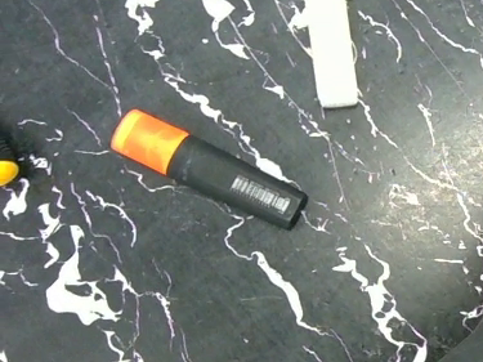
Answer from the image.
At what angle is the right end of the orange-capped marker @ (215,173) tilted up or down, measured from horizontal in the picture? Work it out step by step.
Ends: right (300,214); left (116,126)
Result: Down by 26 deg.
